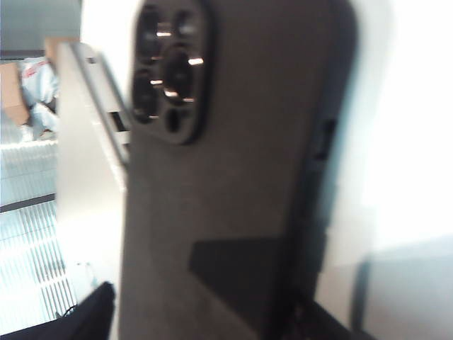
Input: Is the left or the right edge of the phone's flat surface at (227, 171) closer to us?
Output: The right edge.
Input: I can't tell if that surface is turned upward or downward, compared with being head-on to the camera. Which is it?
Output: Downward.
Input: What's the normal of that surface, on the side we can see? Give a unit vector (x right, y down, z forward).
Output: [-0.69, 0.15, -0.70]
